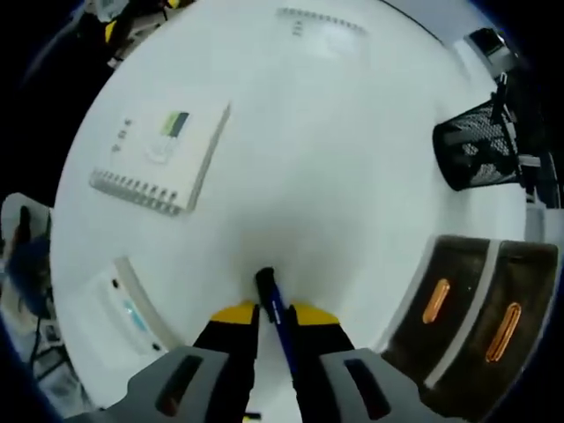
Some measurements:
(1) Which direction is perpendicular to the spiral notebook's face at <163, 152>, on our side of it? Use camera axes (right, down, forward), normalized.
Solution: (0.11, -0.07, -0.99)
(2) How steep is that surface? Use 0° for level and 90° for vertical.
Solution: 2 deg.
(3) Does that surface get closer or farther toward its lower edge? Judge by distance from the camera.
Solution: Closer.
